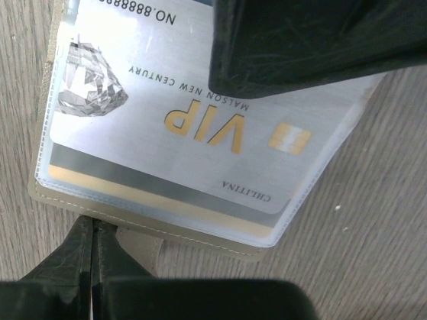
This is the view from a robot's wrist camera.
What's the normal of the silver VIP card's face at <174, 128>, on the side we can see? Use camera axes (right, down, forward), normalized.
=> x=0.14, y=0.42, z=-0.90
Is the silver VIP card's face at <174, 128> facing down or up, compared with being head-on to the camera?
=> Down.
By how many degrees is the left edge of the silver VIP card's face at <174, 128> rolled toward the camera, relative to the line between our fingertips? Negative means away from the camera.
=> -9
